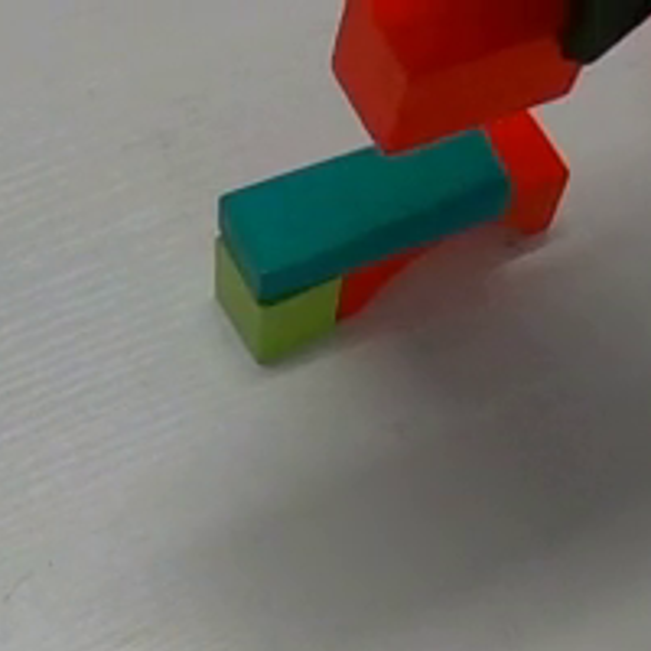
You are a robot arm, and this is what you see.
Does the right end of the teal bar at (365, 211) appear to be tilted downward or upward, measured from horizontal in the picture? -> up
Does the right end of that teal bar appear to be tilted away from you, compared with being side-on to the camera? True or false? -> true
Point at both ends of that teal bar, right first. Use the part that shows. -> (506, 172) and (227, 249)
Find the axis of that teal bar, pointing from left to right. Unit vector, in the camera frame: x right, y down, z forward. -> (0.93, -0.27, 0.27)
